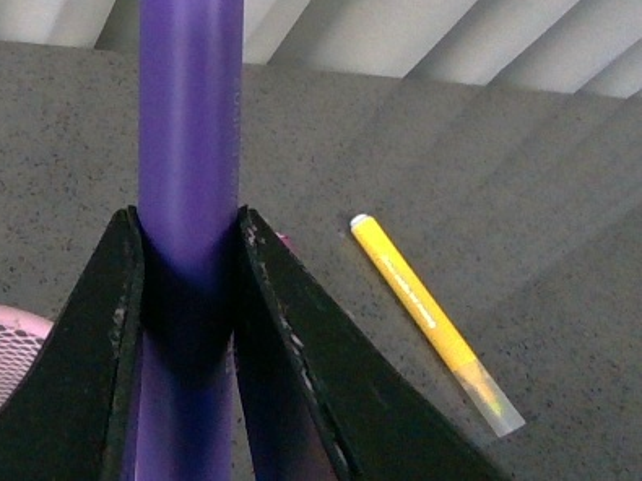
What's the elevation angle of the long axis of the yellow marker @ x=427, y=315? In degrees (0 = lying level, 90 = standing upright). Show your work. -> Ends: lower x=512, y=431; upper x=356, y=217
Axis, upper to lower (right, down, forward): x=0.51, y=0.80, z=-0.32
Up: x=0.55, y=-0.59, z=-0.59
Result: 0 deg.
